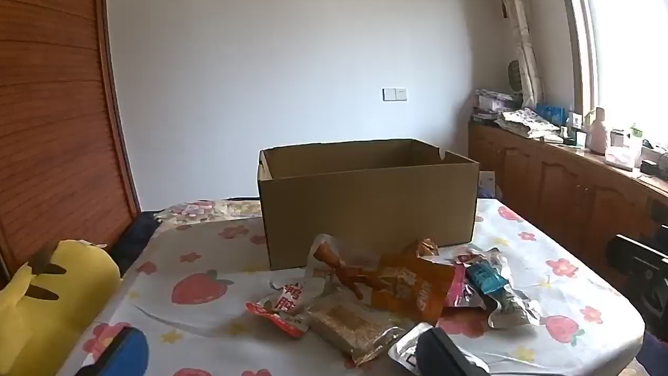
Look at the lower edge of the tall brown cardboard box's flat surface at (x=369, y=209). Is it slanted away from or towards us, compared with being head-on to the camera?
Away.
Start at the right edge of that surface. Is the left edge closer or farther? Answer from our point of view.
Closer.
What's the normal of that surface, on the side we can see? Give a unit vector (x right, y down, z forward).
x=0.21, y=0.30, z=-0.93
